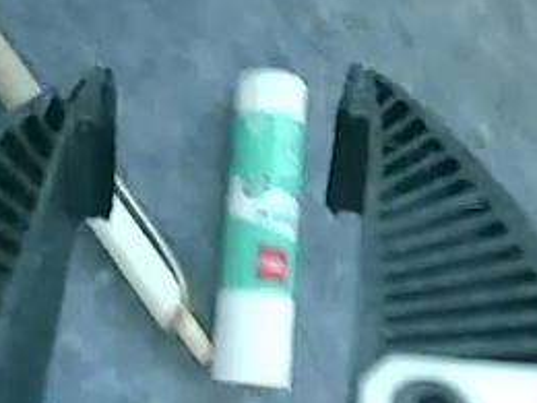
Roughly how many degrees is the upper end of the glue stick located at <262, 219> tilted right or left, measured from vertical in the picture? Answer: Right by 5 deg
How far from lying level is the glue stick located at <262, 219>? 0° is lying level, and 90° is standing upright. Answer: 5 deg
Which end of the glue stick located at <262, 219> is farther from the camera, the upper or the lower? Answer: The upper end
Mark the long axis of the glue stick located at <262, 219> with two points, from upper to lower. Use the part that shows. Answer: <275, 68> and <248, 386>
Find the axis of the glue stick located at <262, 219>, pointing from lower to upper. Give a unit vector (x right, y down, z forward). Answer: [0.10, -0.98, 0.17]
